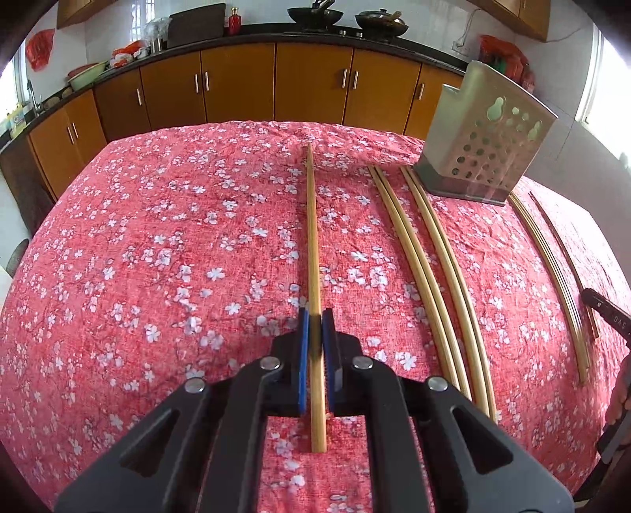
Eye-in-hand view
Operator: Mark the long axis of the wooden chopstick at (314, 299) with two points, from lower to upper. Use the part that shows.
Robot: (319, 452) and (309, 143)
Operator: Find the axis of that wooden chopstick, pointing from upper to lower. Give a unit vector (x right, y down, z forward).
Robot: [0.03, 0.79, -0.61]
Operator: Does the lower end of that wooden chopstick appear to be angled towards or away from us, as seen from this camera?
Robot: towards
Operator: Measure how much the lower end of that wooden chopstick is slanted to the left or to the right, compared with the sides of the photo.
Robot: 2 degrees right
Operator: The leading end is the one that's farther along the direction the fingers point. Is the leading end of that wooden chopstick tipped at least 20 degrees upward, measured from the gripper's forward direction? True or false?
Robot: true
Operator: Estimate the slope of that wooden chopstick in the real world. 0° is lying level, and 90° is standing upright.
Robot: 0 degrees
